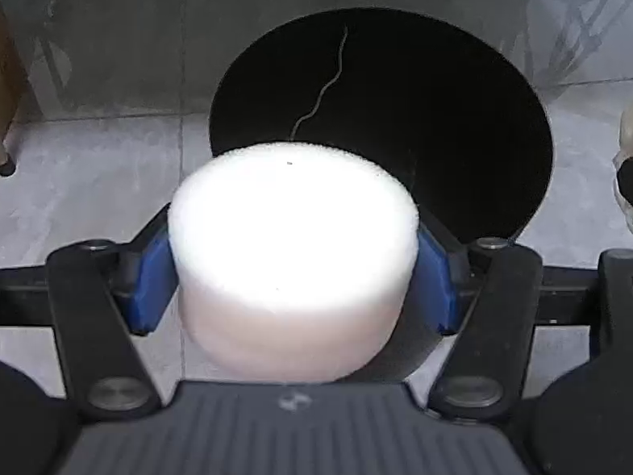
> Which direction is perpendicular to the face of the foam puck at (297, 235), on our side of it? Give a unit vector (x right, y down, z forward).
[0.04, -0.69, -0.72]
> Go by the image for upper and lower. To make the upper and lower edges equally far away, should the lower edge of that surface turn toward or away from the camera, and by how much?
Turn it away from the camera by 44 deg.
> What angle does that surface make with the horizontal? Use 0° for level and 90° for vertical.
15 deg.
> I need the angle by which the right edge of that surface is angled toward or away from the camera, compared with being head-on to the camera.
Away from the camera by 2 deg.
